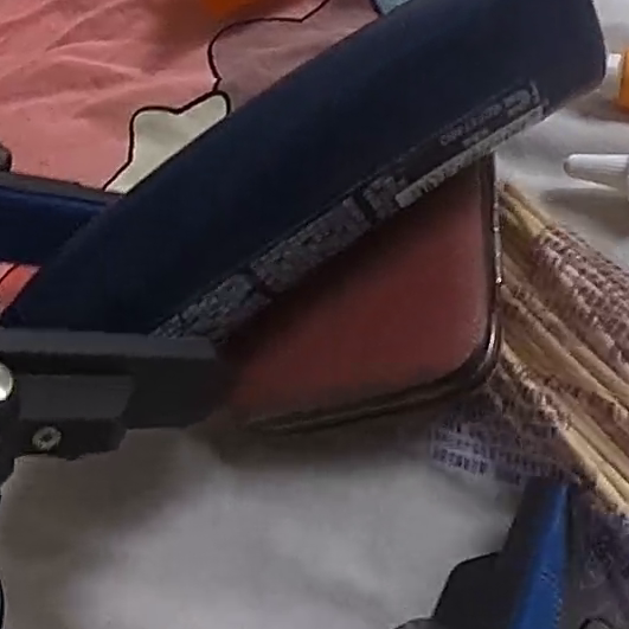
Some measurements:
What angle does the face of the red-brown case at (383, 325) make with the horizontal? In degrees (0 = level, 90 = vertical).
11°.
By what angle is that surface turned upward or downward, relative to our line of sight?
Up by 18°.
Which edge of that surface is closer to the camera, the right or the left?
Right.
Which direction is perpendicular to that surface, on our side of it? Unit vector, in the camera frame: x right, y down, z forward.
(-0.41, -0.31, -0.86)
